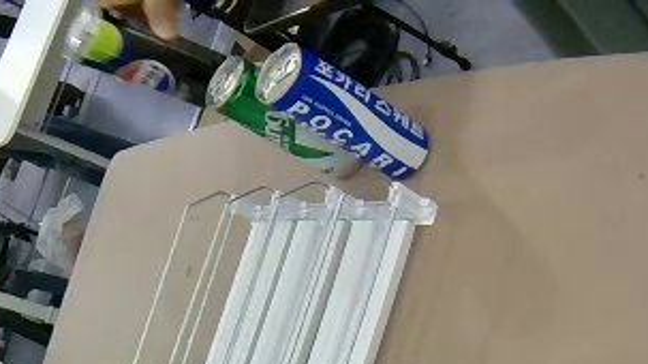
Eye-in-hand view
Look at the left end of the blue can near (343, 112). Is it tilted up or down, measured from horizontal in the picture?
Up
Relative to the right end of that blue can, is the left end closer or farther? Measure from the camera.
Closer
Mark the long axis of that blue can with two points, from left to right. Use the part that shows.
(262, 65) and (422, 163)
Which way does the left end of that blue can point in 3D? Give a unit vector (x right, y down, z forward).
x=-0.75, y=-0.42, z=-0.51
